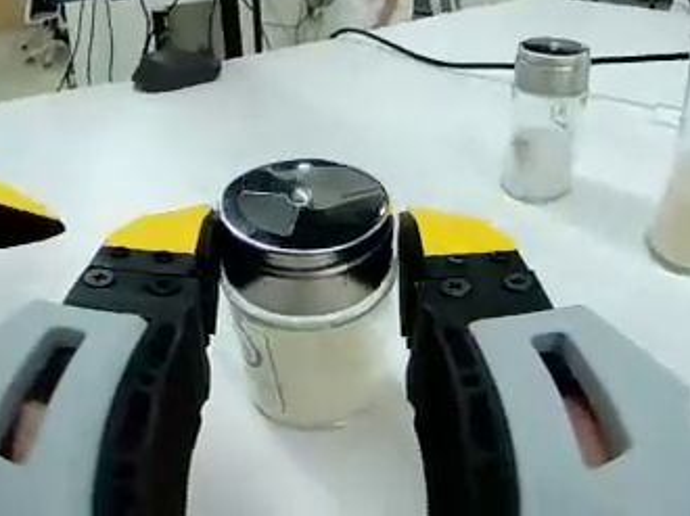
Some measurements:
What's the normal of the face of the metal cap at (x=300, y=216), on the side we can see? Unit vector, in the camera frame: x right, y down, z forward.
x=0.02, y=-0.68, z=-0.73

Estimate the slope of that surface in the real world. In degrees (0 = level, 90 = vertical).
5°

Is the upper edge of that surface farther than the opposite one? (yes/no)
yes

